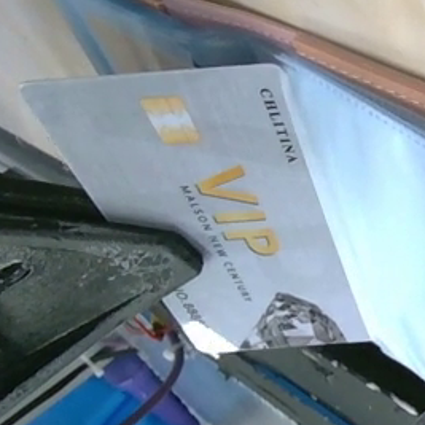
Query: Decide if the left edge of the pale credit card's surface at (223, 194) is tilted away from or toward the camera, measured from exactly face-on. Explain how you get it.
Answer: Normal (right, down, forward): (-0.33, 0.68, -0.66)
Result: away from the camera
